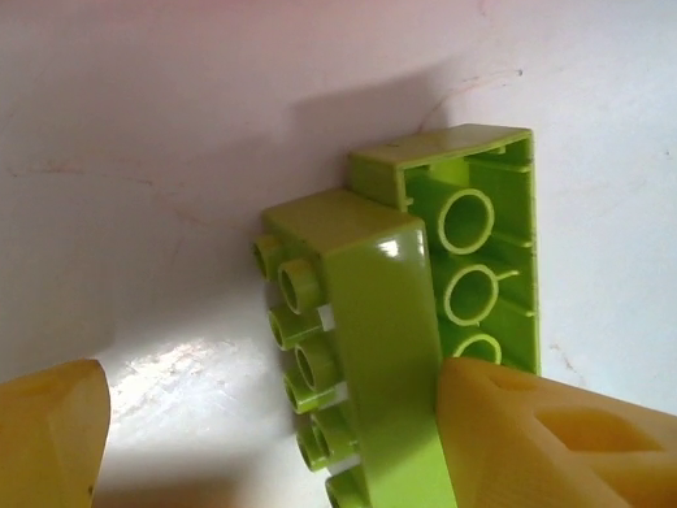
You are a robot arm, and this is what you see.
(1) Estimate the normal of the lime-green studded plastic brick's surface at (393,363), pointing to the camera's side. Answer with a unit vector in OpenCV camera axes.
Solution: x=0.43, y=0.28, z=-0.86
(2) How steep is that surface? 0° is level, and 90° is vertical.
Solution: 2°
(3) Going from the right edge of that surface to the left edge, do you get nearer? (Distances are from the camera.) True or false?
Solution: true
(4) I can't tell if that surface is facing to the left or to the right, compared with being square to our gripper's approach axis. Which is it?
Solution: right
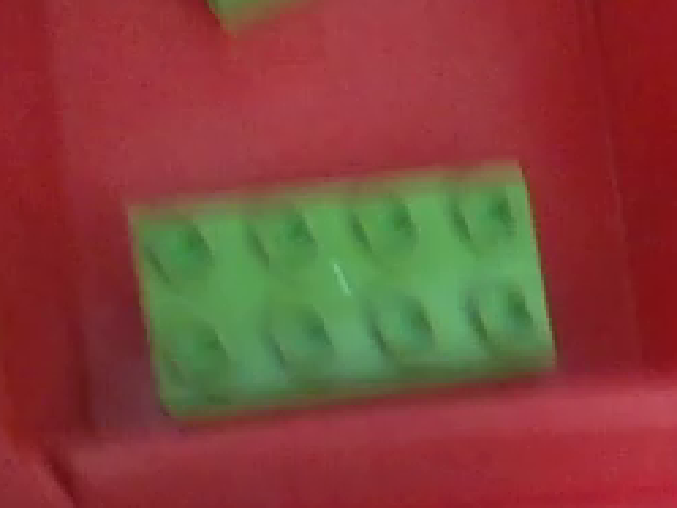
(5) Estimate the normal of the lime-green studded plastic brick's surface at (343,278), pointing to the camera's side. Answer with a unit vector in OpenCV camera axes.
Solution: x=0.00, y=-0.33, z=-0.94
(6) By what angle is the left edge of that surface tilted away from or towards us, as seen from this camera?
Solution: 0°
